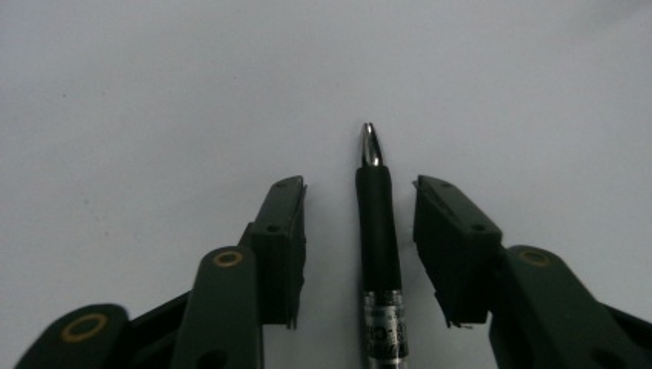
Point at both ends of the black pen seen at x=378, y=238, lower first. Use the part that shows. x=389, y=368 and x=368, y=123
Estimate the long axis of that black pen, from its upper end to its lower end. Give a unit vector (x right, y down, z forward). x=0.05, y=0.96, z=-0.28
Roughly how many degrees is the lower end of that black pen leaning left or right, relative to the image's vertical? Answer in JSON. {"direction": "right", "degrees": 5}
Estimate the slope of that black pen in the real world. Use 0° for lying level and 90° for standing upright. 3 degrees
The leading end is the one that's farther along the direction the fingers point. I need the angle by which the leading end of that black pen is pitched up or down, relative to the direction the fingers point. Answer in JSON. {"direction": "up", "degrees": 55}
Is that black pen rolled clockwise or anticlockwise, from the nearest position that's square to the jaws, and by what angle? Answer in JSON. {"direction": "anticlockwise", "degrees": 4}
